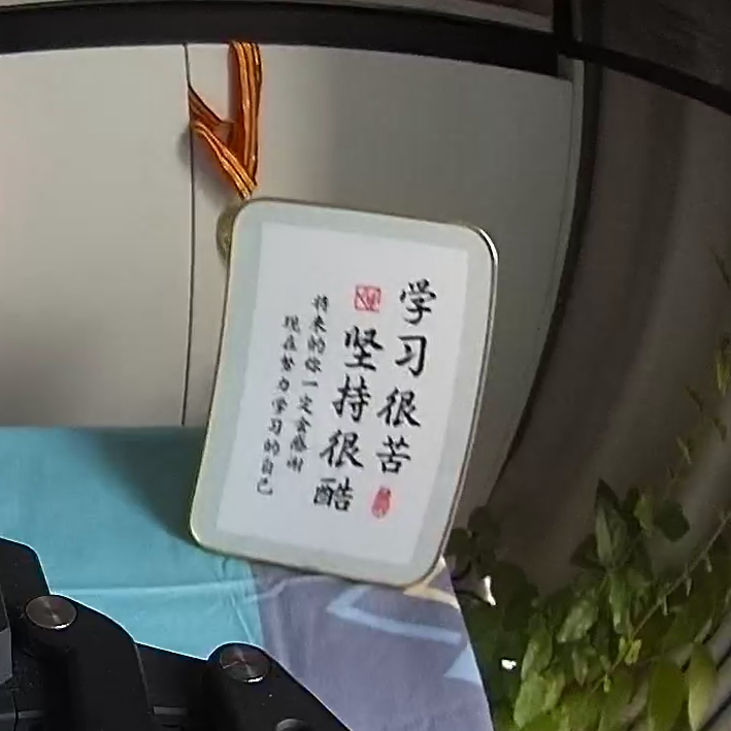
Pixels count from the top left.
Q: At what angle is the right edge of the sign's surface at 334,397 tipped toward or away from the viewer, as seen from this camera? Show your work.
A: Normal (right, down, forward): [0.12, 0.09, -0.99]
Result: 4° away from the viewer
